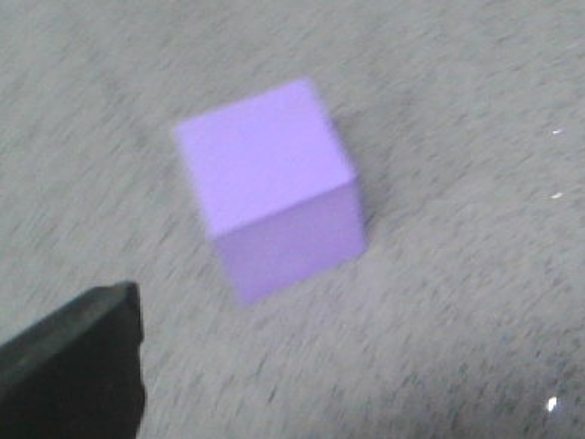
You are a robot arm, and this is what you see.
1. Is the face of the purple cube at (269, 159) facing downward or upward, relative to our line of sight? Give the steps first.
Normal (right, down, forward): (-0.18, -0.52, -0.83)
Result: Up
